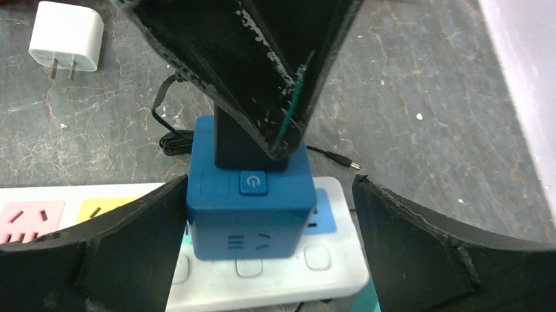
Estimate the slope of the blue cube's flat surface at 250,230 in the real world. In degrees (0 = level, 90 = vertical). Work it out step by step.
Normal (right, down, forward): x=0.12, y=0.76, z=-0.65
Up: x=0.27, y=-0.24, z=-0.93
Result: 63 deg
